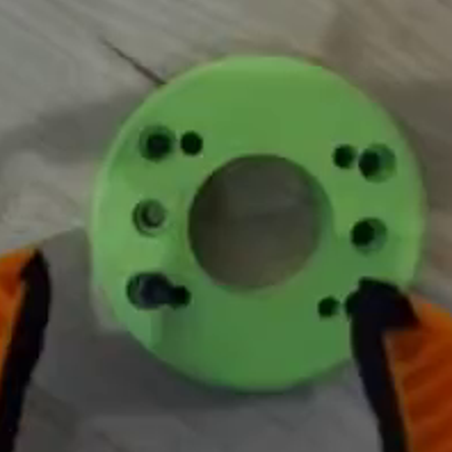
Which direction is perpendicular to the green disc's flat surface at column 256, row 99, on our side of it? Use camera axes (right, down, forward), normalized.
x=0.07, y=0.07, z=-1.00
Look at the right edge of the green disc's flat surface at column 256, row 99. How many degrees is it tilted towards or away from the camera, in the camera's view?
6° away.
